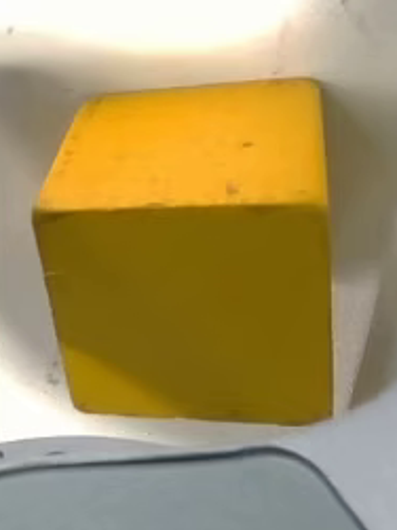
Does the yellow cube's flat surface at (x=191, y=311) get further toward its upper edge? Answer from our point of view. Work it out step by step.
Normal (right, down, forward): (-0.09, 0.52, -0.85)
Result: nope
